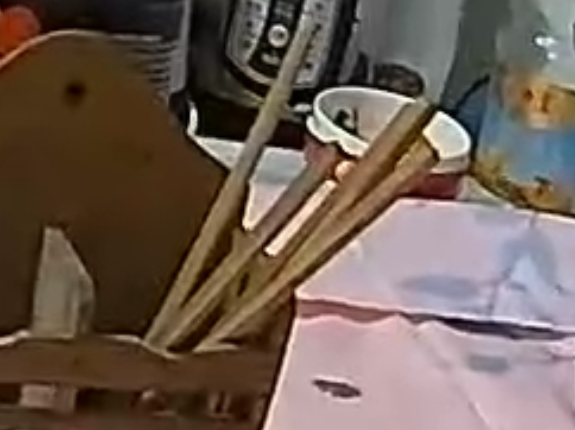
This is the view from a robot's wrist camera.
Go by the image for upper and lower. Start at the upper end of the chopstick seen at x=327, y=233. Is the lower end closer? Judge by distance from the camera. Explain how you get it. Ends: lower x=208, y=348; upper x=441, y=114
Axis, upper to lower (right, down, forward): x=-0.66, y=0.64, z=0.40
Result: No
